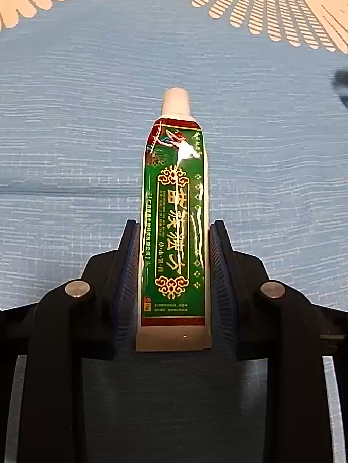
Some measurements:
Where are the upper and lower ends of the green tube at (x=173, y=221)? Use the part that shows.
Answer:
(x=177, y=89) and (x=169, y=353)
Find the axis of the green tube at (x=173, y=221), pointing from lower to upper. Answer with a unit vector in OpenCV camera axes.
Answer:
(0.03, -0.97, 0.23)
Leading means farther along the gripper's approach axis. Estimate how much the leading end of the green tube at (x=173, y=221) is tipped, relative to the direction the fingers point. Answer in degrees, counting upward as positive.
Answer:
47
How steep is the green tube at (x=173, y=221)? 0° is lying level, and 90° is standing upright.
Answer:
3 degrees
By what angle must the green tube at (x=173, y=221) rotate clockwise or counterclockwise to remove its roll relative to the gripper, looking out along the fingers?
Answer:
turn it CCW by 2 degrees
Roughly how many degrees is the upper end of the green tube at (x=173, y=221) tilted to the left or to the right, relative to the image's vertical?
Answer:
right by 2 degrees
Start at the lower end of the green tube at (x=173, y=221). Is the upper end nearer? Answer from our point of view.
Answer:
no
